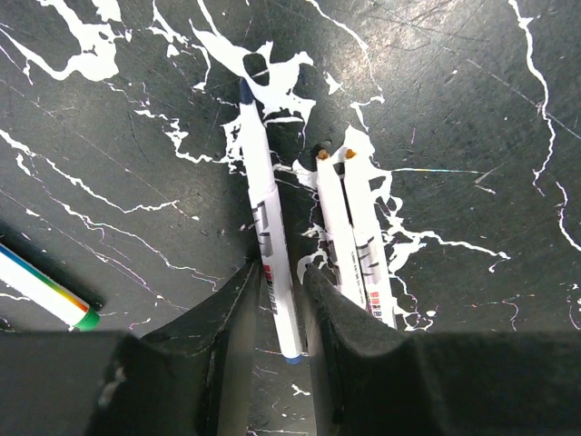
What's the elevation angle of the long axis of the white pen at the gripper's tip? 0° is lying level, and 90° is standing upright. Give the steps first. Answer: Ends: upper (243, 78); lower (293, 363)
Axis, lower to upper (right, down, forward): [-0.12, -0.87, -0.49]
Up: [0.05, 0.59, -0.81]
Result: 7 deg.
